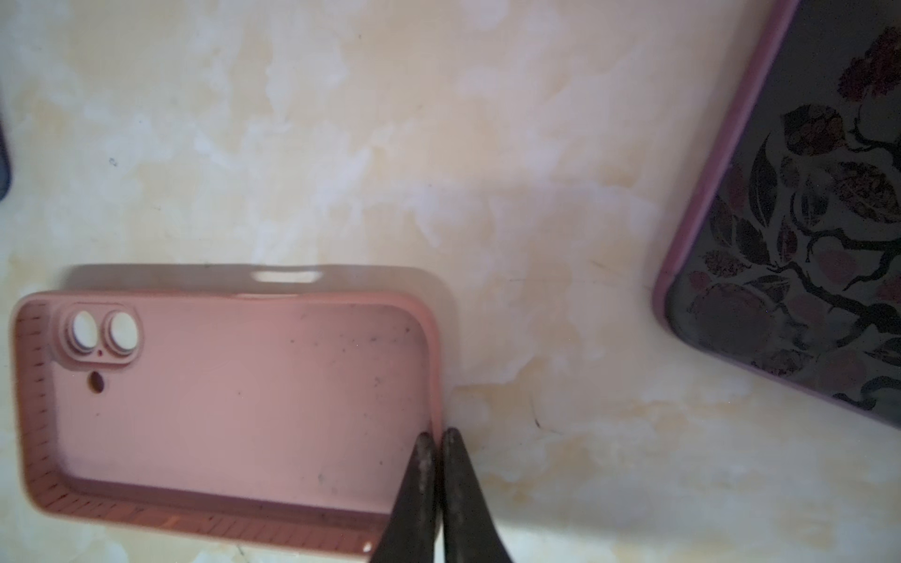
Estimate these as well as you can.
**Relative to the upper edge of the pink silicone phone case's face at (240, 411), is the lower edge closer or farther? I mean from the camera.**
Farther.

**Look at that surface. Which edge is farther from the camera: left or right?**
Left.

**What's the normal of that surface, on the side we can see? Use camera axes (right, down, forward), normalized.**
x=-0.12, y=0.12, z=-0.98

